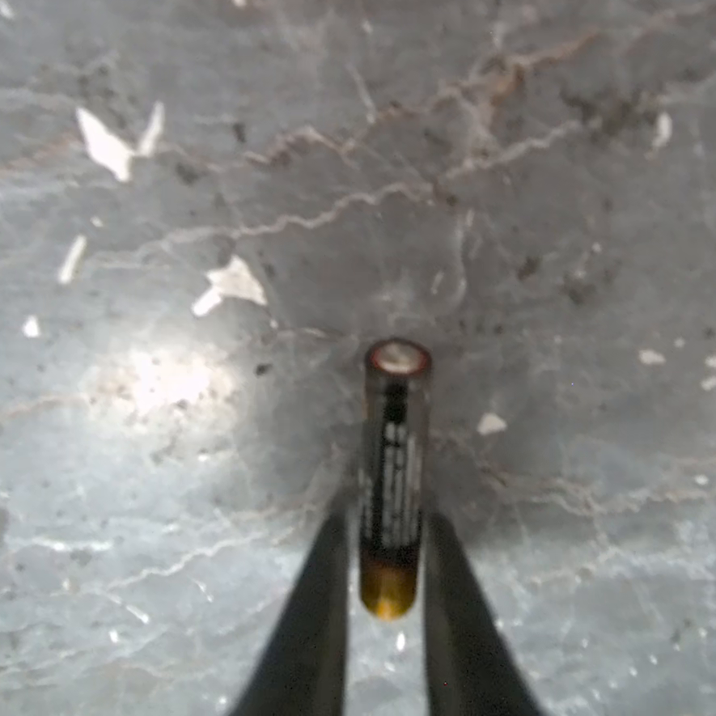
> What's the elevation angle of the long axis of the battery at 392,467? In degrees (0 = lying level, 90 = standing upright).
7°.
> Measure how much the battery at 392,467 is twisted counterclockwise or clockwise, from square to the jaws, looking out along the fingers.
4° clockwise.
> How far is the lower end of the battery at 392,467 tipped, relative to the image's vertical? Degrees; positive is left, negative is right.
5
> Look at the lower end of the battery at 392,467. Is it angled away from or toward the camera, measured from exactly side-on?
Away.
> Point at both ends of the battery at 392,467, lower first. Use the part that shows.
380,619 and 402,338
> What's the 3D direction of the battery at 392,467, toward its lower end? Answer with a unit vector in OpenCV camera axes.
(-0.05, 0.91, 0.42)
